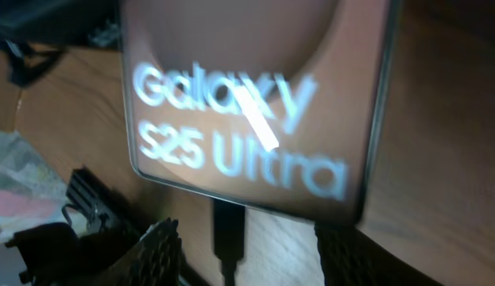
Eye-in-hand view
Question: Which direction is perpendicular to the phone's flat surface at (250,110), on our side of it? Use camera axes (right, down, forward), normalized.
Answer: x=-0.40, y=0.20, z=-0.89

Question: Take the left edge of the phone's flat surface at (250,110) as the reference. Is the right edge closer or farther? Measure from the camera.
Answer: closer

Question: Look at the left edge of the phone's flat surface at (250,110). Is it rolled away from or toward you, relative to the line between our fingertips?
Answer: away from me

